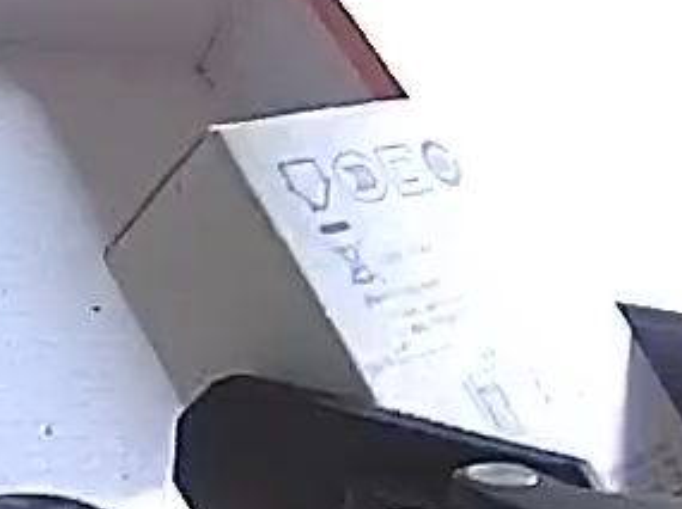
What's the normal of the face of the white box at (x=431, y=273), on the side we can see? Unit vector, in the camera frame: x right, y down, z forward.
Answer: (0.58, -0.58, -0.57)
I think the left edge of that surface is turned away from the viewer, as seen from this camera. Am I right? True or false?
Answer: False.
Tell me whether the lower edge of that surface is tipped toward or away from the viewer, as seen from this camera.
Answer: Toward.
